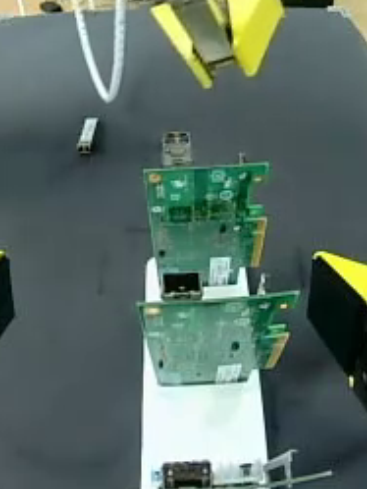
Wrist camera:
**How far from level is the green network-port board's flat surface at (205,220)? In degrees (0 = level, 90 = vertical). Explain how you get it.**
Normal (right, down, forward): (0.03, 0.80, -0.60)
Up: (-0.03, -0.57, -0.82)
Result: 88°.

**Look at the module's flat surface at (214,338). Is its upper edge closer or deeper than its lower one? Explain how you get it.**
Normal (right, down, forward): (0.02, 0.81, -0.59)
Result: Closer.

